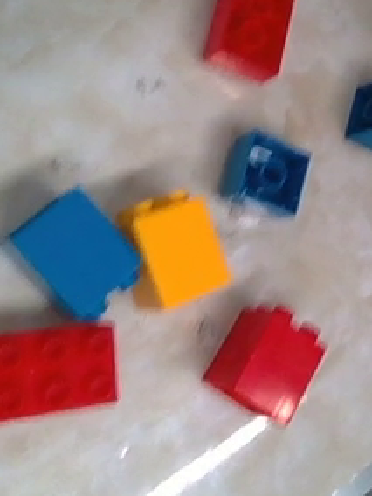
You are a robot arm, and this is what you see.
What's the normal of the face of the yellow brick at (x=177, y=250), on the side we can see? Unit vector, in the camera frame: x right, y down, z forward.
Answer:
[0.36, -0.04, -0.93]
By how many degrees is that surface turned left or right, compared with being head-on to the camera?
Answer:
21 degrees right.
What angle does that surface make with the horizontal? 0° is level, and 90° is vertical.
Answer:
1 degree.
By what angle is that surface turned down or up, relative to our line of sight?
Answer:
2 degrees up.
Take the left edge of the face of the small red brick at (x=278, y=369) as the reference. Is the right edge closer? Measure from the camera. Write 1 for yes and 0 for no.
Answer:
0
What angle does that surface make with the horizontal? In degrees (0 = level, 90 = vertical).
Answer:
0 degrees.
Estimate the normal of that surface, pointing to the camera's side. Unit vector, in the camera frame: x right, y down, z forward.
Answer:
[0.37, -0.06, -0.93]
